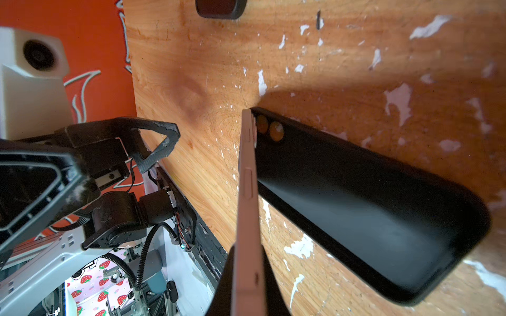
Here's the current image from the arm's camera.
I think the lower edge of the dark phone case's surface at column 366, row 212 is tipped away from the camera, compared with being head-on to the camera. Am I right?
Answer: yes
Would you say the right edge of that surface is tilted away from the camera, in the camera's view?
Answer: no
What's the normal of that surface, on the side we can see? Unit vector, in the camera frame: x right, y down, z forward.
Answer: [-0.73, 0.22, -0.65]
